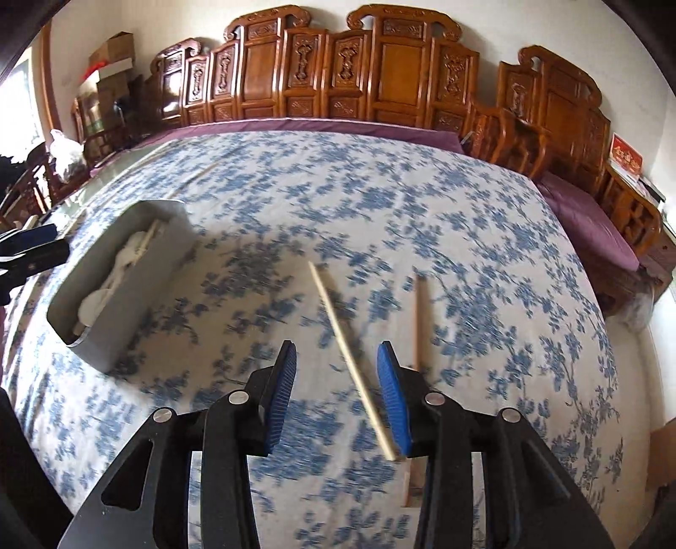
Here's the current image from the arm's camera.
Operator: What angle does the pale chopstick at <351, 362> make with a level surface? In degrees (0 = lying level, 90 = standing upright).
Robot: 0 degrees.
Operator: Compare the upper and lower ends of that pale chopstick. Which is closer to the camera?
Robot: Lower.
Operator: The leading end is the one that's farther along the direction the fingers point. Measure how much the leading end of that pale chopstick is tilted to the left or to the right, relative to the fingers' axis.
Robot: 23 degrees left.
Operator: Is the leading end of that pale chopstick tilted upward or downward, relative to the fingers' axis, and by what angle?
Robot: 35 degrees up.
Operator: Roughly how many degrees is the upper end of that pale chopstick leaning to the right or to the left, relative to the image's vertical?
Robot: 22 degrees left.
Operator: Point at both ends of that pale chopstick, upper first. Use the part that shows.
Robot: <310, 261> and <393, 461>
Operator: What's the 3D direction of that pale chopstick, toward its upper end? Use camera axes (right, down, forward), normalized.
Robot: (-0.33, -0.70, 0.63)
